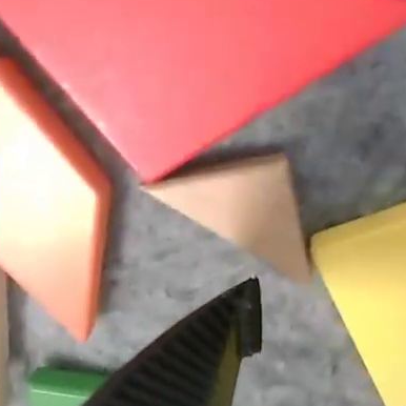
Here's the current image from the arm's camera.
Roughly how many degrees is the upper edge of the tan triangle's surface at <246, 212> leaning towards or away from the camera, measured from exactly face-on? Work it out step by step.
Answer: Normal (right, down, forward): [-0.14, 0.51, -0.85]
Result: 32 degrees towards the camera.
